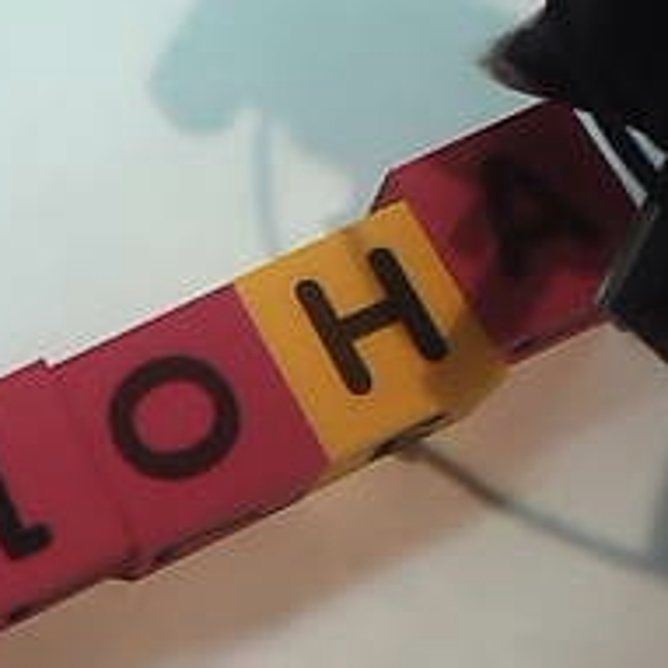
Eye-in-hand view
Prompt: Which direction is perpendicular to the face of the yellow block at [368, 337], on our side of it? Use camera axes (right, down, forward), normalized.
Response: [0.15, -0.27, -0.95]

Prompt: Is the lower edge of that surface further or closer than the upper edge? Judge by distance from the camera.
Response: Closer

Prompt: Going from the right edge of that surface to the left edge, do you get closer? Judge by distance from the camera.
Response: Yes

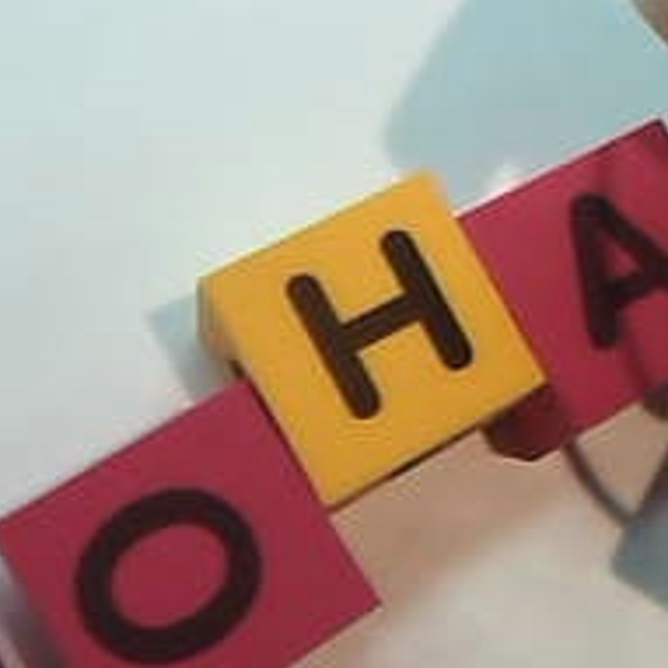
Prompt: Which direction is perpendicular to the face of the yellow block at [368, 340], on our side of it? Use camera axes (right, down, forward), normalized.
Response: [0.04, -0.21, -0.98]

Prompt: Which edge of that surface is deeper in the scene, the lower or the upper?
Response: The upper edge

